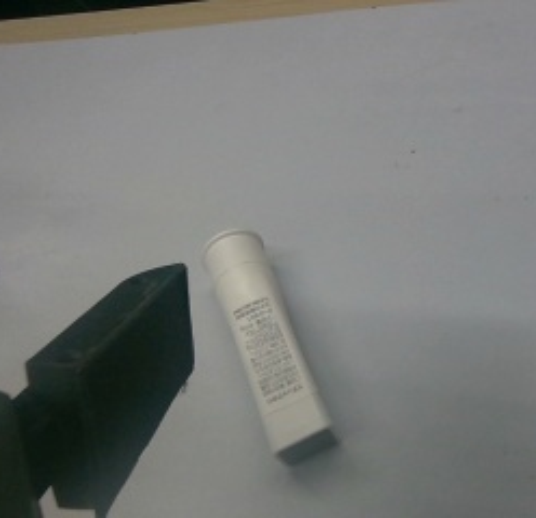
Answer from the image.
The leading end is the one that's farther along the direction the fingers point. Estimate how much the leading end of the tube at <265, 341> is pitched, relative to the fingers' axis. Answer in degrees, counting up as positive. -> 32
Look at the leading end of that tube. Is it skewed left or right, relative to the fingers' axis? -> left
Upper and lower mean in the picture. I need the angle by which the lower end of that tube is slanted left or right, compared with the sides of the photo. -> right by 21 deg
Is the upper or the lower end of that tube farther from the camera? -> the upper end
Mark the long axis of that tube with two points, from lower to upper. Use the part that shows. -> <309, 455> and <224, 232>
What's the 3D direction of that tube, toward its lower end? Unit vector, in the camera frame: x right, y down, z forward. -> (0.31, 0.70, -0.64)
